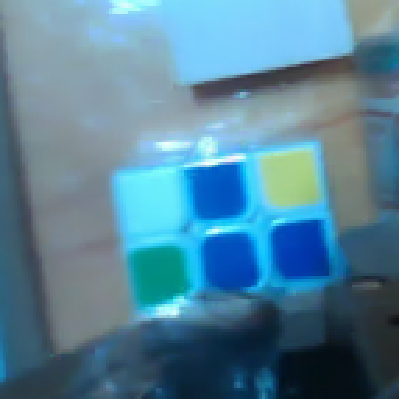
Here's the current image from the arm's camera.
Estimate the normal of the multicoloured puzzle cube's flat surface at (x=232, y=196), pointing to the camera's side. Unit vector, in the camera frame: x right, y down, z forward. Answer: [-0.02, 0.11, -0.99]
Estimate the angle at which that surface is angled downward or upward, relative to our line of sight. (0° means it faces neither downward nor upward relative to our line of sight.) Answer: down by 6 degrees
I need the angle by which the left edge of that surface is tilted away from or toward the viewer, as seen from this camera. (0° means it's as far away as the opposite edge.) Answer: 0 degrees
